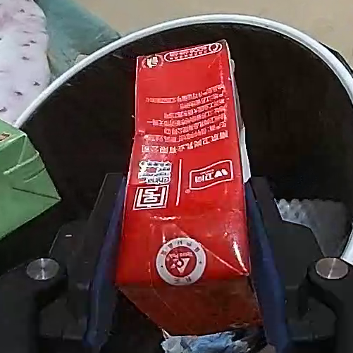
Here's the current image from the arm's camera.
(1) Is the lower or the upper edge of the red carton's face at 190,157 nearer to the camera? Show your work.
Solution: Normal (right, down, forward): (-0.21, -0.55, -0.81)
Result: Lower.
